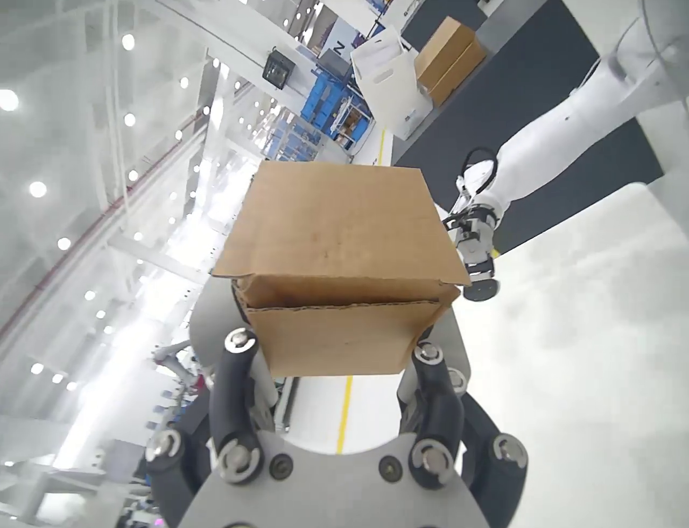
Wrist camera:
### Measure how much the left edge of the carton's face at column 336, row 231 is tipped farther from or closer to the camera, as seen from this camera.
4° closer to the camera.

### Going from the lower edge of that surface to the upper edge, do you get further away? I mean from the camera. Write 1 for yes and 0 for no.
1

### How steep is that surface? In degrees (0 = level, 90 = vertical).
60°.

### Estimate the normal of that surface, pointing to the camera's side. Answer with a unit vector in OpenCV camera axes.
x=0.06, y=-0.70, z=-0.71

